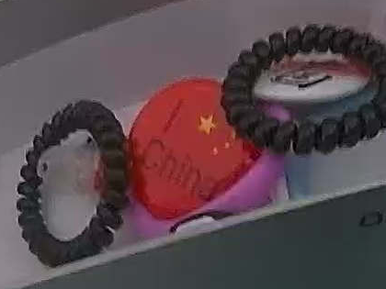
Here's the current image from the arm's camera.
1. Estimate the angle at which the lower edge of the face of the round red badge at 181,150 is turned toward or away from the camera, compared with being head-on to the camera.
14° toward
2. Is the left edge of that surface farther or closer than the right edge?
farther
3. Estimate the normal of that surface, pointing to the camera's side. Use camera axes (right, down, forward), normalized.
x=-0.23, y=-0.24, z=-0.94
